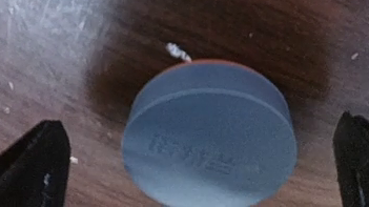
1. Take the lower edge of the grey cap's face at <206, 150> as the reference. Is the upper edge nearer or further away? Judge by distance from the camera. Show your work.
Normal (right, down, forward): [-0.07, 0.55, -0.83]
Result: nearer
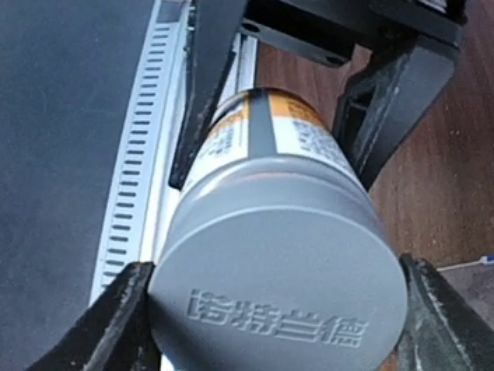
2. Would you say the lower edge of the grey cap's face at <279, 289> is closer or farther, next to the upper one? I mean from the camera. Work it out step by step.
Normal (right, down, forward): [0.00, 0.38, -0.92]
Result: farther
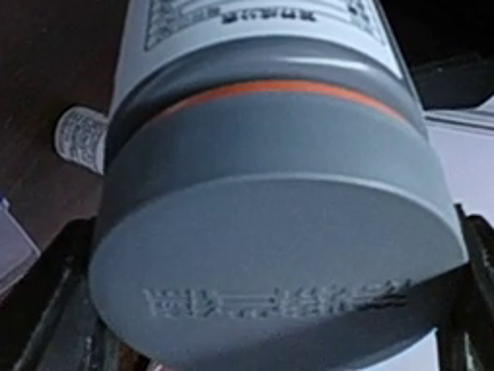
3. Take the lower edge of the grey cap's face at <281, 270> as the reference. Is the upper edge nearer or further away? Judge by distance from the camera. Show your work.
Normal (right, down, forward): [-0.02, 0.68, -0.73]
Result: nearer
